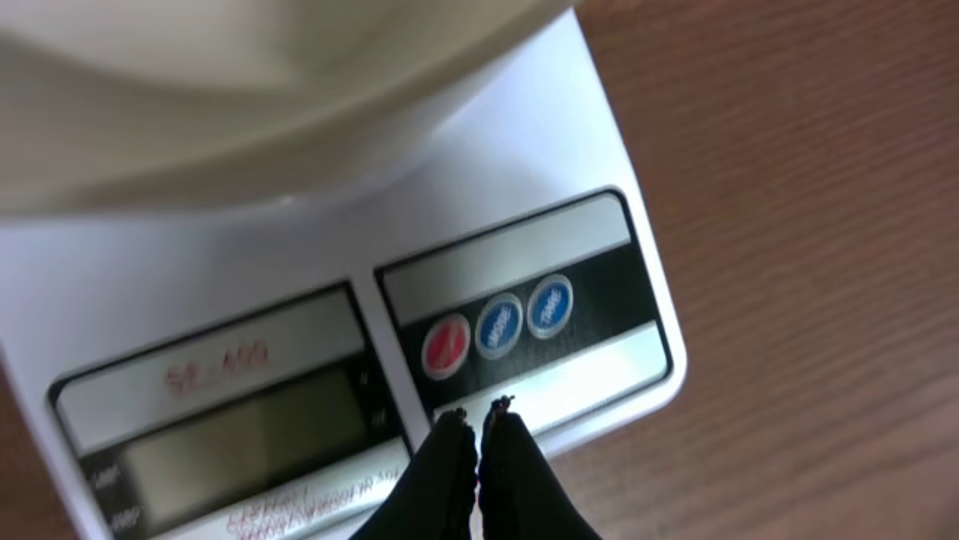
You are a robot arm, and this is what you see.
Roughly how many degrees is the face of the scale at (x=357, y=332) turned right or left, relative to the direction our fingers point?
right by 12 deg

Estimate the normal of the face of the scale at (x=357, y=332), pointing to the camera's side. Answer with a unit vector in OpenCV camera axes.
x=0.19, y=0.01, z=-0.98

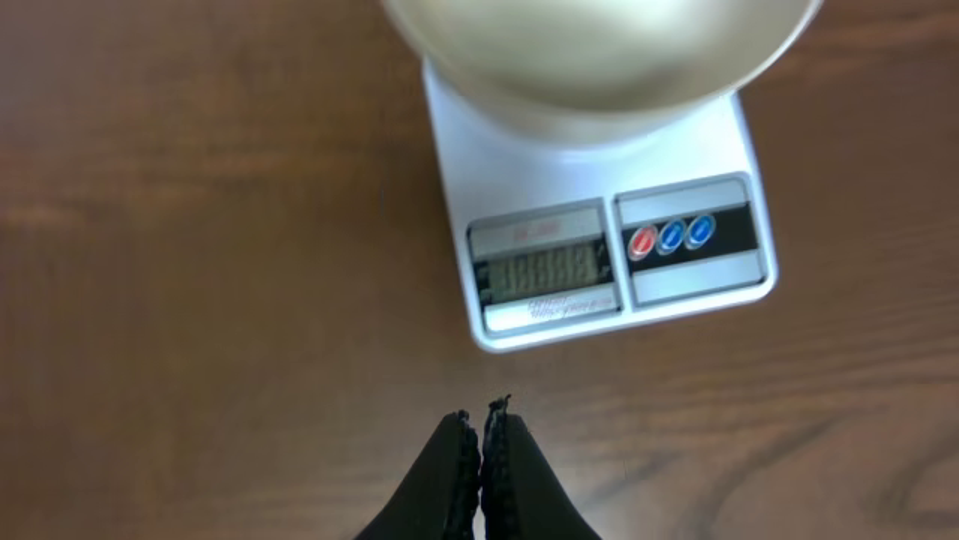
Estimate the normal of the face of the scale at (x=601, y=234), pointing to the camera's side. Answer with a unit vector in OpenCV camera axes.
x=-0.01, y=-0.06, z=-1.00

